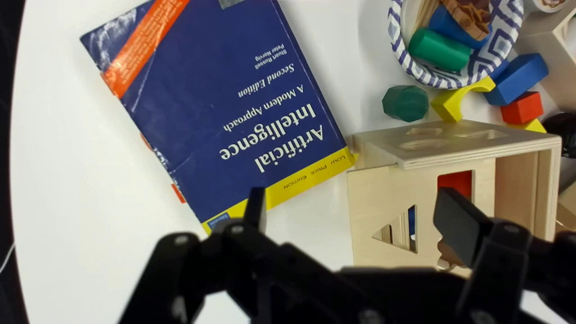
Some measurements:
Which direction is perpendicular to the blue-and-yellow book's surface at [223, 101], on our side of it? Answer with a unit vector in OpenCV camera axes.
x=0.10, y=0.21, z=-0.97
